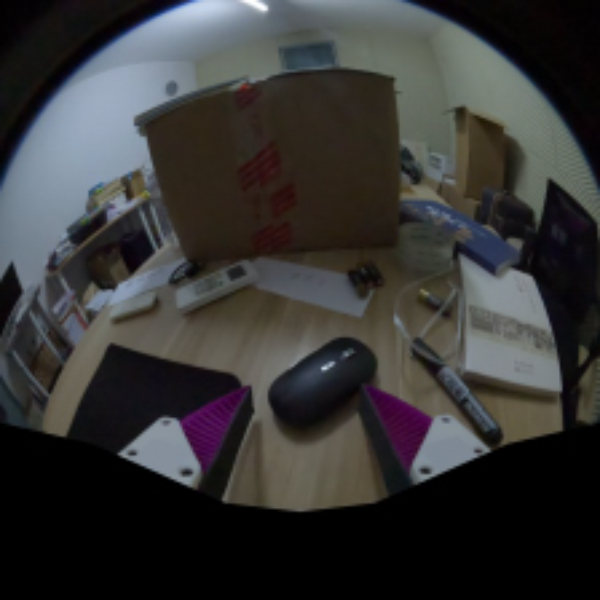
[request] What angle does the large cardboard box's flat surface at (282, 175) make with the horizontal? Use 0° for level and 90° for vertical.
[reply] 89°
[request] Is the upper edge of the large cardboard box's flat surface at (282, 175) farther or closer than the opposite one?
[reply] Closer
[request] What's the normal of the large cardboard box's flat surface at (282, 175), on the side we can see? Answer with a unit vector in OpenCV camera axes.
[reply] (-0.07, 0.66, -0.75)
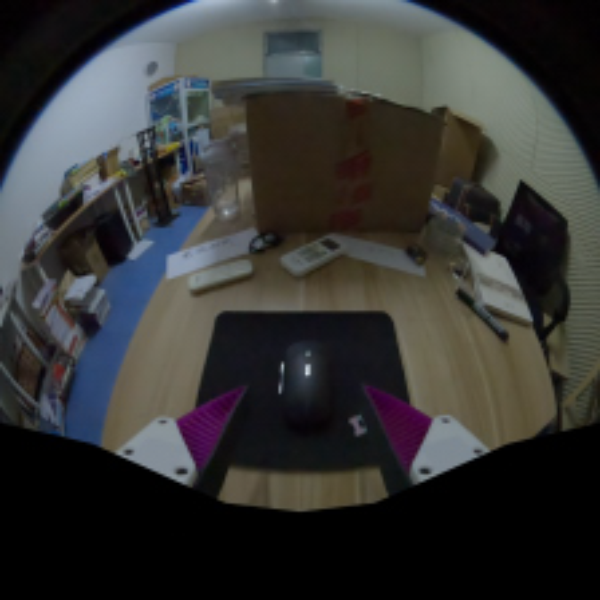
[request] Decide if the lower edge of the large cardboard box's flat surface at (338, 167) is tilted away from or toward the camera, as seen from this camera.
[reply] Away
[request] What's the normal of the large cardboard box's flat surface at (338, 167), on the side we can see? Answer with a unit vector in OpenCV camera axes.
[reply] (0.10, 0.73, -0.68)
